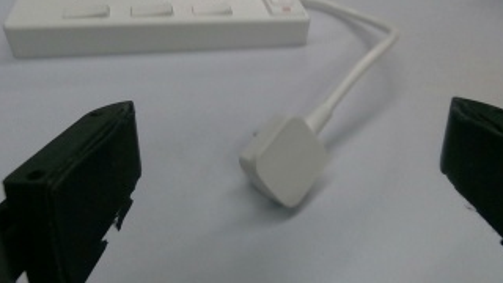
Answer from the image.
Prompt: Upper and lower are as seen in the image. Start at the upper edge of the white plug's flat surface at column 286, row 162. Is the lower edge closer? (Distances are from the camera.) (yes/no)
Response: No

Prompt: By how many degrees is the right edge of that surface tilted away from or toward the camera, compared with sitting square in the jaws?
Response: 30 deg away

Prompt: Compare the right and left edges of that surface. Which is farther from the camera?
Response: Right

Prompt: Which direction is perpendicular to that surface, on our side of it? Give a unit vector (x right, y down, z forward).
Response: [0.50, 0.13, -0.86]

